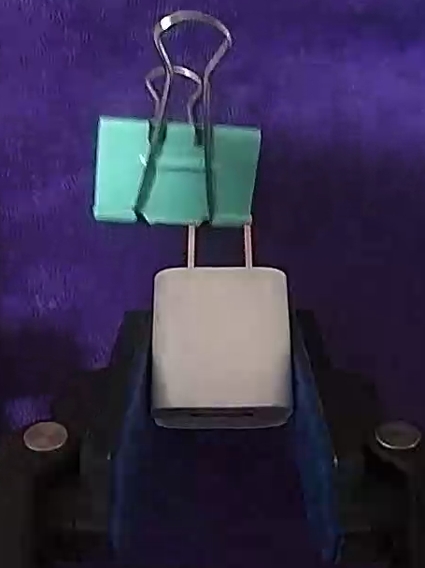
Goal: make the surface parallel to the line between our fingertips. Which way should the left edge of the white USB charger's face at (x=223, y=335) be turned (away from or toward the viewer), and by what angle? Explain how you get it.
Normal (right, down, forward): [0.04, -0.43, -0.90]
Line between the fingertips: [1.00, 0.00, 0.00]
Result: turn it away from the viewer by 2°

